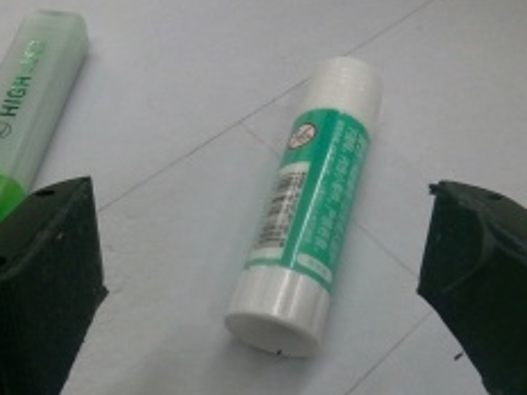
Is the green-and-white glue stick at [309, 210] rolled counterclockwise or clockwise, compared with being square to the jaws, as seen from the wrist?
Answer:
clockwise
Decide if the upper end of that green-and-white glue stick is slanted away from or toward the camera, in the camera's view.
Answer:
away from the camera
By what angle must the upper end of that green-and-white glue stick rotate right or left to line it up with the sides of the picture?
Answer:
turn it left by 18°
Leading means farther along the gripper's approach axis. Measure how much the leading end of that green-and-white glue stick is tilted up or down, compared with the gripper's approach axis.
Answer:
up by 44°
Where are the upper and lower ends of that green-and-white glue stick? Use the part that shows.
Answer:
[358, 59] and [264, 350]
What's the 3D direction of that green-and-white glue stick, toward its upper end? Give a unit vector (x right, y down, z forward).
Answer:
[0.29, -0.77, 0.57]
